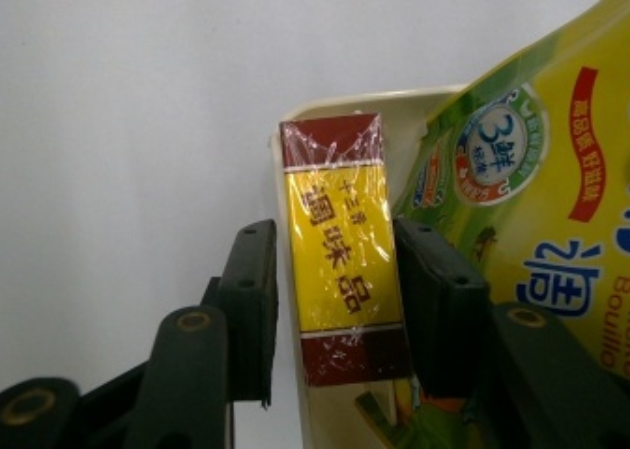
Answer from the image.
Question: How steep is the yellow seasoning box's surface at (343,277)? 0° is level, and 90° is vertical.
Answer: 12 degrees

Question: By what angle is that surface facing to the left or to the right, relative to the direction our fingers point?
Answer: 2 degrees left

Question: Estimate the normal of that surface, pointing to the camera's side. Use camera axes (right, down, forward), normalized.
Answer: [0.02, -0.11, -0.99]

